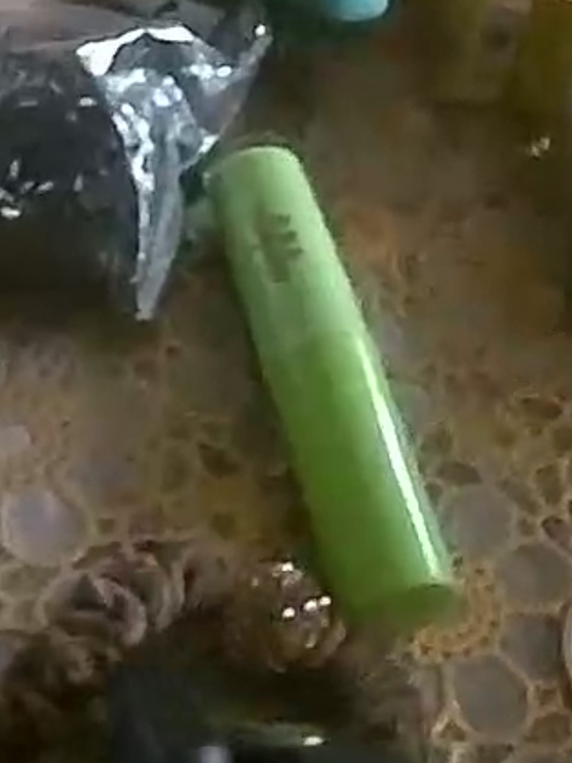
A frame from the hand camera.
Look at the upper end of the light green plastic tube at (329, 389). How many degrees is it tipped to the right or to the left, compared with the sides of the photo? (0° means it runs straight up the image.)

19° to the left

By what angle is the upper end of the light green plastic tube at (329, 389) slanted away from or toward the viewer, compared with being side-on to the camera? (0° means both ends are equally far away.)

32° away from the viewer

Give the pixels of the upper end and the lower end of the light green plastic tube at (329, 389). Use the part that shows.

(240, 144) and (410, 636)

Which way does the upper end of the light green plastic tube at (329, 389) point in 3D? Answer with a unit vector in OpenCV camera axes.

[-0.27, -0.81, 0.52]

